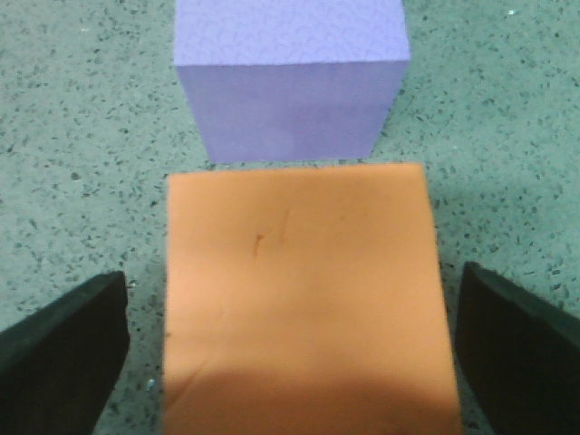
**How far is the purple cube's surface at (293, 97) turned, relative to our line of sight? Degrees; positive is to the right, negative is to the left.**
4

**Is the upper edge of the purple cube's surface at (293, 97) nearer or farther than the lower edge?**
nearer

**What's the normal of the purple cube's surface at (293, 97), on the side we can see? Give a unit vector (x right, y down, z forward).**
[0.03, 0.95, -0.30]

